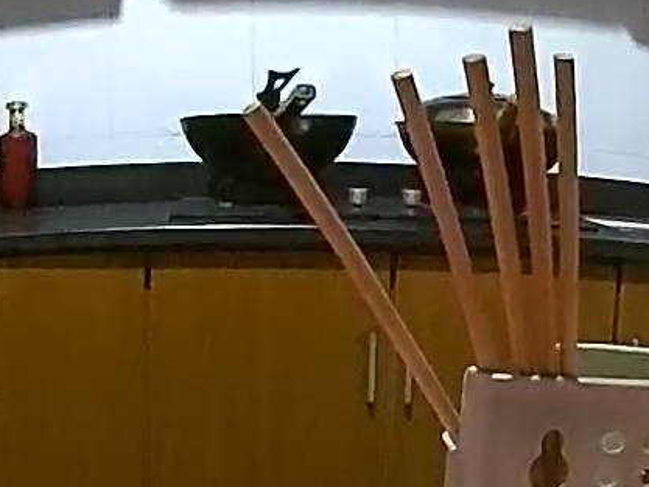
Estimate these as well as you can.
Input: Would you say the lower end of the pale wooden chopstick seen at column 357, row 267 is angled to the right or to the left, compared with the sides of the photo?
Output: right
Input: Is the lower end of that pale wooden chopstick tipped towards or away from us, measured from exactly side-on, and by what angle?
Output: 29 degrees away
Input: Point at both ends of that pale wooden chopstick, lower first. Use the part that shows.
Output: column 458, row 433 and column 250, row 104
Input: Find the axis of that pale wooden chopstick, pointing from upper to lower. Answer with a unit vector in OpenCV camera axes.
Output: (0.48, 0.76, 0.43)
